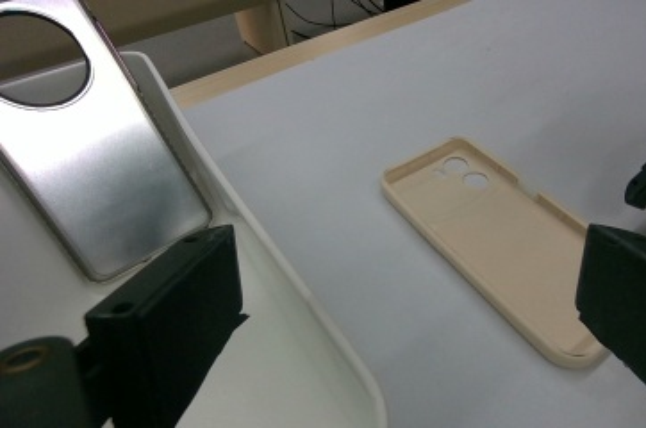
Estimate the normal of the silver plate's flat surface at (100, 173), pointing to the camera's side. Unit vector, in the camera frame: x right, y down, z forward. (0.31, 0.01, -0.95)
